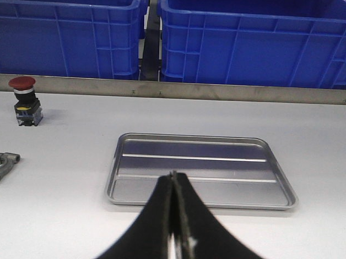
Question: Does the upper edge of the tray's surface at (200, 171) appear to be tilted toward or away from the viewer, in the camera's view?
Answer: Away.

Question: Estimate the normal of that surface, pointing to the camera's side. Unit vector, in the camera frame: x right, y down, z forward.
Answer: [0.07, -0.84, -0.54]

